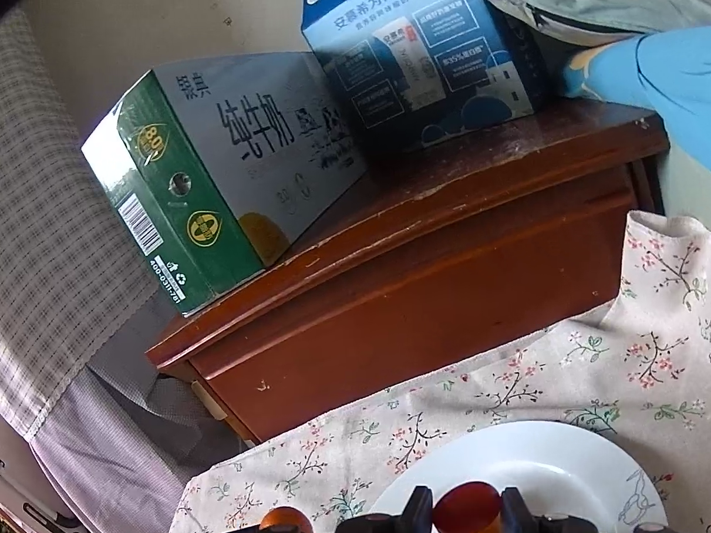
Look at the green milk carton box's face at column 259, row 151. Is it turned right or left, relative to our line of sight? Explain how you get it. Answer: Normal (right, down, forward): (0.83, -0.33, -0.44)
Result: right
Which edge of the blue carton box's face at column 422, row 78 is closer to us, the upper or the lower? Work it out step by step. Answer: Normal (right, down, forward): (-0.53, 0.54, -0.66)
Result: upper
